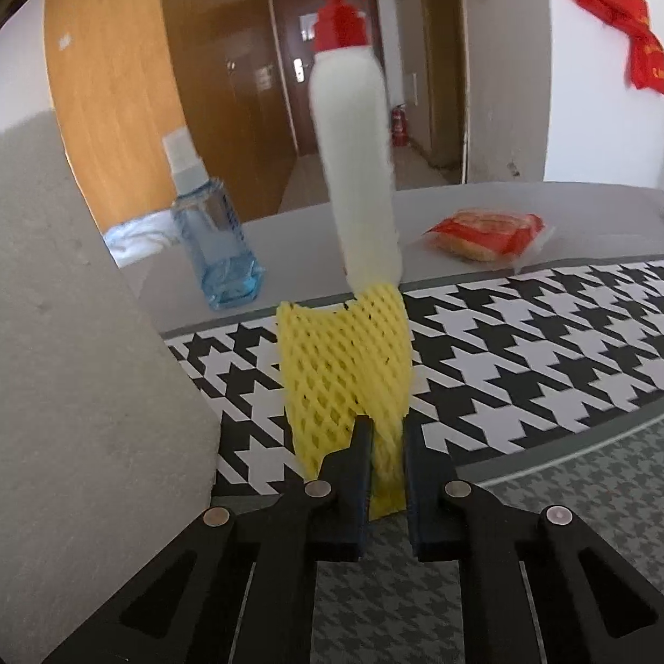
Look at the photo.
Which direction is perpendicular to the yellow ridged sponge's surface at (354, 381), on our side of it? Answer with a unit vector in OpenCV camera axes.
(-0.22, -0.67, -0.71)
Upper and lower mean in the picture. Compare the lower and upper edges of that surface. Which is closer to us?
Lower
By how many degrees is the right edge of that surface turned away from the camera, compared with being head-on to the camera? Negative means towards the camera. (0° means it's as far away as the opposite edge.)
-12
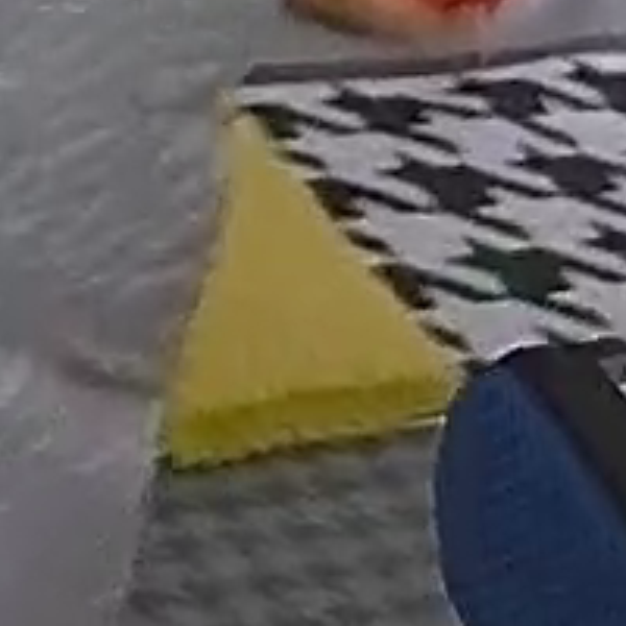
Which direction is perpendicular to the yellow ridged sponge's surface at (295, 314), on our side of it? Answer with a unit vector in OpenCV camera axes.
(0.24, -0.80, -0.55)
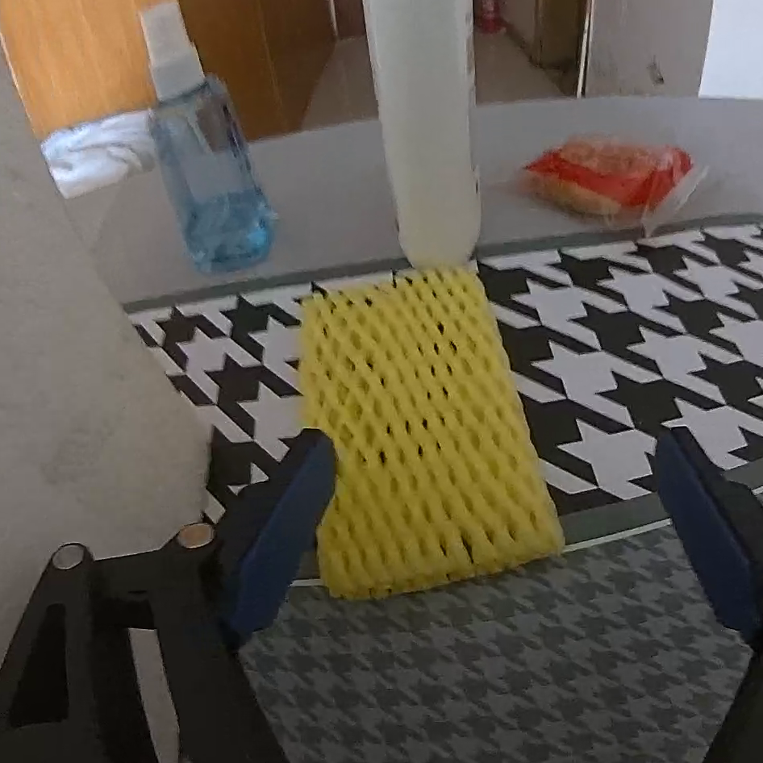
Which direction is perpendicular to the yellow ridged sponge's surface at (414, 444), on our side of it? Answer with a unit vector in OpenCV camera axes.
(-0.16, -0.58, -0.80)
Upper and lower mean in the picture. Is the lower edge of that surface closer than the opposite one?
Yes
